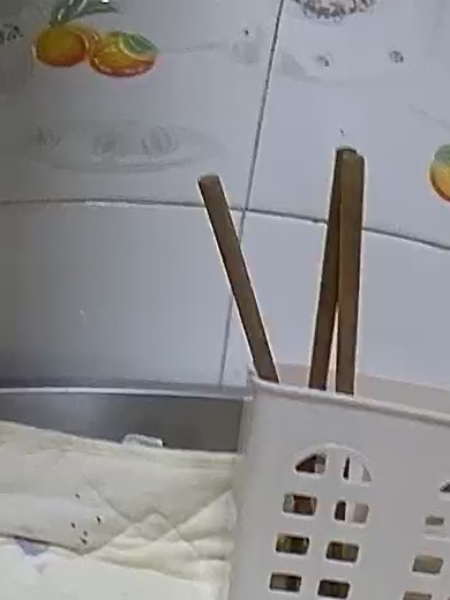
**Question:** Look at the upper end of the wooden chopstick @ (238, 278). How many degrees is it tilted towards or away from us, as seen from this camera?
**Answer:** Towards by 21°

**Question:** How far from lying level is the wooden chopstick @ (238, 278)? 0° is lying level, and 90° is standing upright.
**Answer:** 62°

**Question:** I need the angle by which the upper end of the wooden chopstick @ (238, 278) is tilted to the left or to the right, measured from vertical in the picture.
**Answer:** Left by 16°

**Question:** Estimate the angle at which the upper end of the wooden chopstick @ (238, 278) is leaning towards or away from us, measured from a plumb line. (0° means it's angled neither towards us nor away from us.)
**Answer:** Towards by 19°

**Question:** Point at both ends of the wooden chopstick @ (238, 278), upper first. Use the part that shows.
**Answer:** (207, 174) and (268, 383)

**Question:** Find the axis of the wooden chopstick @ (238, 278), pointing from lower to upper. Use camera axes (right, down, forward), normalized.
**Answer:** [-0.26, -0.89, -0.37]

